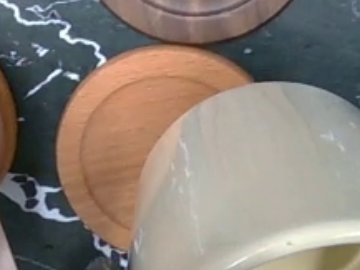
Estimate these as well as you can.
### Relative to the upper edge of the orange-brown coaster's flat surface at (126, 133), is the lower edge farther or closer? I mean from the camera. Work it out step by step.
Normal (right, down, forward): x=-0.04, y=0.33, z=-0.94
Result: farther

